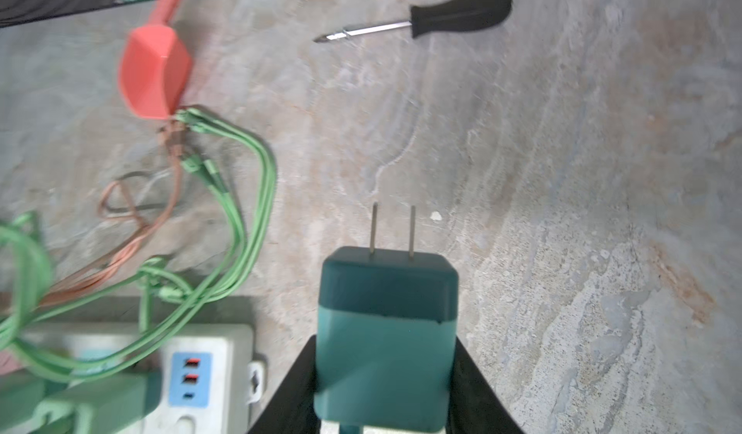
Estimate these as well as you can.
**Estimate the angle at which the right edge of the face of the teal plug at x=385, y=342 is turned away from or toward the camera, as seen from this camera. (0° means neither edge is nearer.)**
3° toward

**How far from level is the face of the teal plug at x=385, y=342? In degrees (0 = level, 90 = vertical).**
14°

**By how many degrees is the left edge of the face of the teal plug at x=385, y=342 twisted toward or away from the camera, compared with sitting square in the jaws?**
4° away

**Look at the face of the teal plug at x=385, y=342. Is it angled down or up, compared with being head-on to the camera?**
down

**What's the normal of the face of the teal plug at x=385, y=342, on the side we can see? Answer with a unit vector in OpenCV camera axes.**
(-0.10, 0.10, -0.99)

